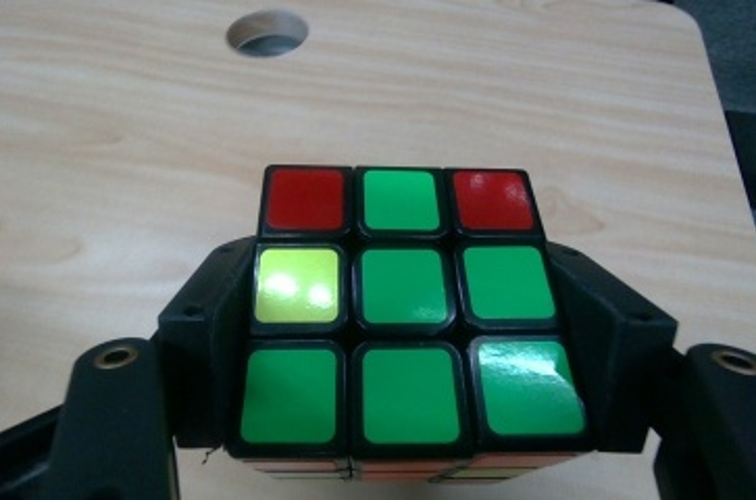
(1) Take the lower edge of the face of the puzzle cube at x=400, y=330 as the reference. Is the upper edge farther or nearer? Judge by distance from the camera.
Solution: Farther.
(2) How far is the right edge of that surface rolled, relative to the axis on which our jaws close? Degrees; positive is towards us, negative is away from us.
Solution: 2
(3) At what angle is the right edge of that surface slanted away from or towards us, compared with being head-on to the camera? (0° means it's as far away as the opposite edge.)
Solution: 5° away.
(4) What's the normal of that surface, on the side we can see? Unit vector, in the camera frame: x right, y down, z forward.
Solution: (0.04, -0.53, -0.85)
